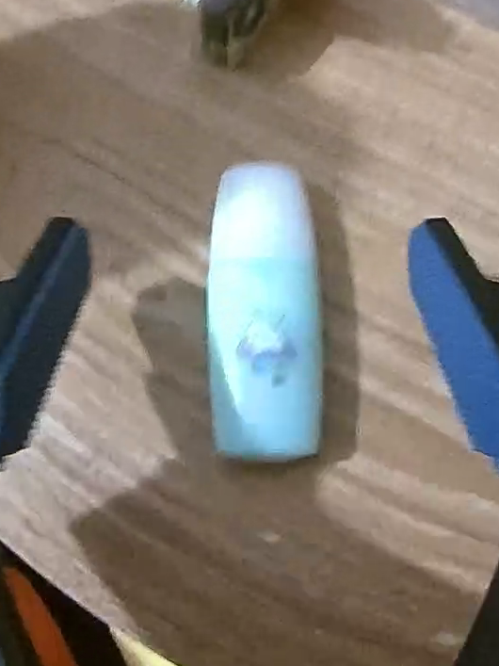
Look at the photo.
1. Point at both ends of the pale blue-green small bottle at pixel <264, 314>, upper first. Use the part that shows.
<255, 162> and <274, 463>
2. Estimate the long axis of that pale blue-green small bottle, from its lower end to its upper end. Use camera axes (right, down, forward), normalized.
x=-0.05, y=-0.94, z=0.33
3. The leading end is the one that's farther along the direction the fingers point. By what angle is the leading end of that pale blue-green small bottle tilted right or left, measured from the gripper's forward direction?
Left by 3 degrees.
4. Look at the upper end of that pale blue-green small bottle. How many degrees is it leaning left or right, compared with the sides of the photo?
Left by 4 degrees.
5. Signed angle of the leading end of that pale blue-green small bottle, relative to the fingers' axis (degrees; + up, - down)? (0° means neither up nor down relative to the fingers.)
31
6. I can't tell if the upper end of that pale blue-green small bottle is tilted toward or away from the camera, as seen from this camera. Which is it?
Away from the camera.
